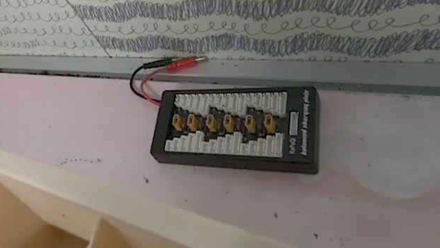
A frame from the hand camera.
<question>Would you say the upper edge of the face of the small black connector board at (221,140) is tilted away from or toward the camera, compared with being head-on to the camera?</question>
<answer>Away.</answer>
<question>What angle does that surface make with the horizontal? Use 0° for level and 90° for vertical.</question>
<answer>1 degree.</answer>
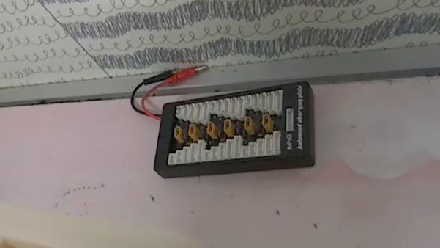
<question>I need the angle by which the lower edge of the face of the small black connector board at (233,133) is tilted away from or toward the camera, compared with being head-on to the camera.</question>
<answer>Toward by 30 degrees.</answer>
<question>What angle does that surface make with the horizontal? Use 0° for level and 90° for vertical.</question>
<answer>1 degree.</answer>
